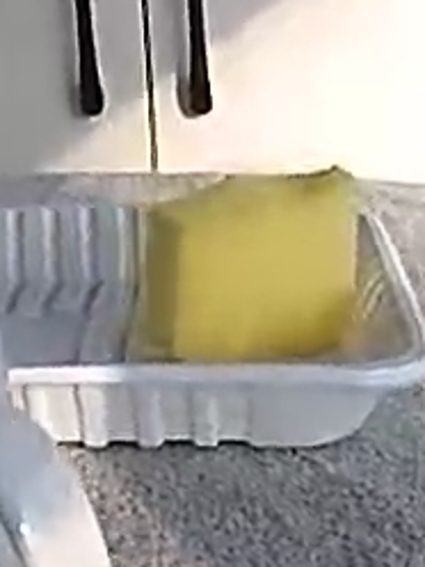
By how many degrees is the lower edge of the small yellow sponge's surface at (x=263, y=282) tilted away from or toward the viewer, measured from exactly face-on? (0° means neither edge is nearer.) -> away by 17°
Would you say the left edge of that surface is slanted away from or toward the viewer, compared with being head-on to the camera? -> toward
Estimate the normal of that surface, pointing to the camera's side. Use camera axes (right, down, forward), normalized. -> [0.40, 0.27, -0.88]
